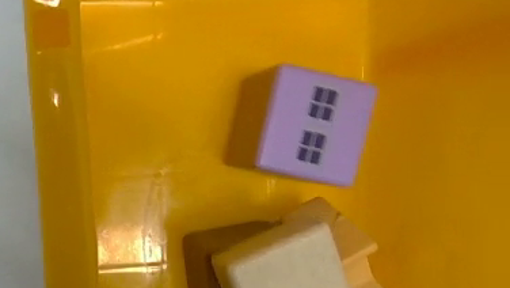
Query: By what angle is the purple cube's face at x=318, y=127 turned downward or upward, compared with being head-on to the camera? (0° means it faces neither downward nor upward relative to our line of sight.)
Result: 0°
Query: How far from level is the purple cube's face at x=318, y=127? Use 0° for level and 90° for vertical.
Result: 18°
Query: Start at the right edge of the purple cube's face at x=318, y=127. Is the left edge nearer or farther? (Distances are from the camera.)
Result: nearer
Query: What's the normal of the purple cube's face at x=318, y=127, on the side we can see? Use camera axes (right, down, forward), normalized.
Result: (0.38, 0.02, -0.93)
